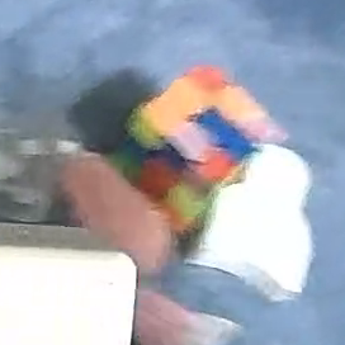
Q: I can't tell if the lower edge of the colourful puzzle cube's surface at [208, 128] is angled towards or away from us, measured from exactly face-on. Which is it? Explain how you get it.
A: Normal (right, down, forward): [0.35, -0.48, -0.80]
Result: Towards
